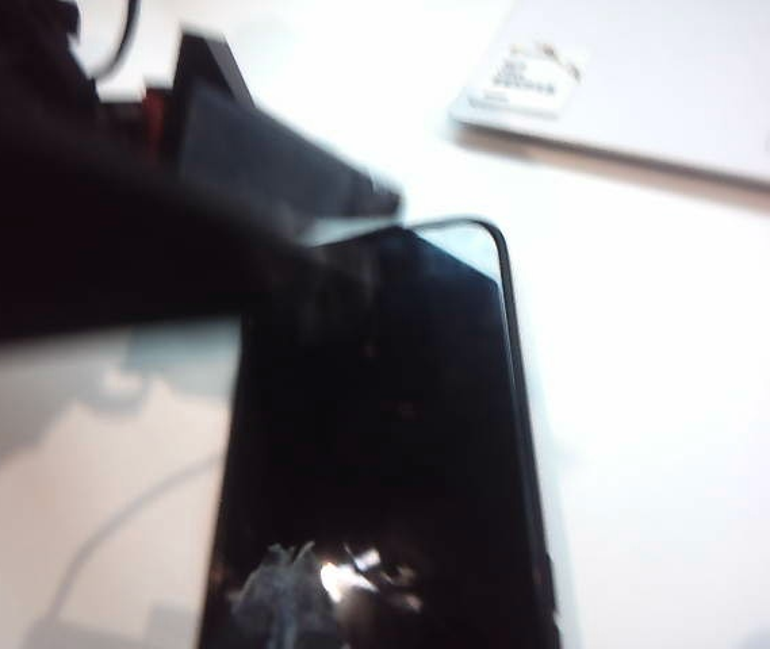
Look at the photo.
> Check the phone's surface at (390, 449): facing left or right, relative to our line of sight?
left
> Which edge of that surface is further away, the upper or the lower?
the upper edge
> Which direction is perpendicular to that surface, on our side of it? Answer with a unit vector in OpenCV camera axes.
[-0.25, -0.47, -0.85]
